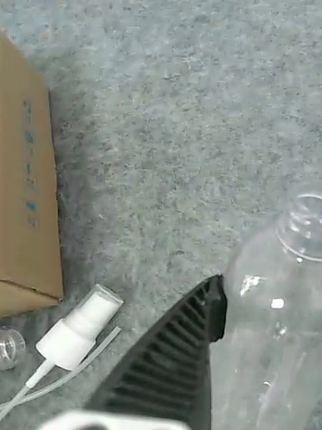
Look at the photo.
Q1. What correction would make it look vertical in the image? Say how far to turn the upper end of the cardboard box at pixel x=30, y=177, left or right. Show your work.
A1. Ends: upper x=24, y=35; lower x=38, y=311
Result: turn it right by 3 degrees

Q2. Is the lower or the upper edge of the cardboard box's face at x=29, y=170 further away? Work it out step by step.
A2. Normal (right, down, forward): x=0.94, y=-0.26, z=-0.20
Result: upper

